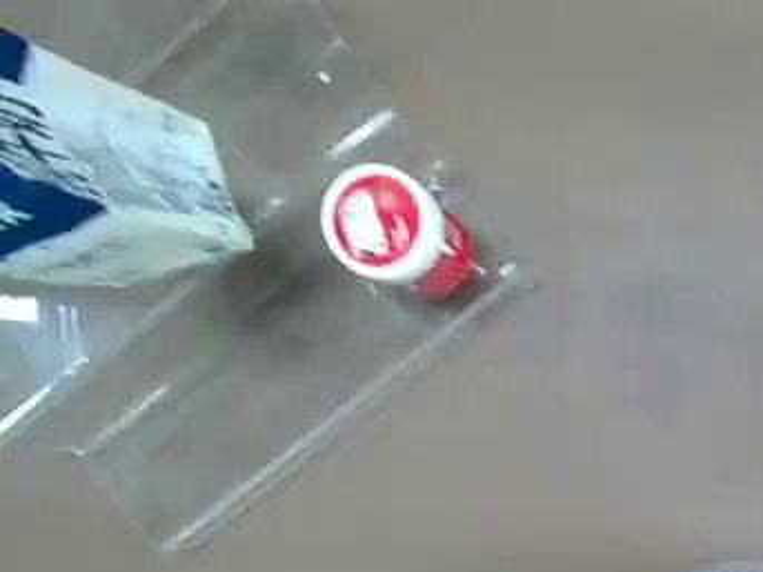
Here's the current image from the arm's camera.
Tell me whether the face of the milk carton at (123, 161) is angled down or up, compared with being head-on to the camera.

Up.

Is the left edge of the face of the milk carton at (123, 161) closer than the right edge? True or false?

True.

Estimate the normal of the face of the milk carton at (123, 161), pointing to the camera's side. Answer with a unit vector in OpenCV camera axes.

[0.82, -0.41, -0.39]

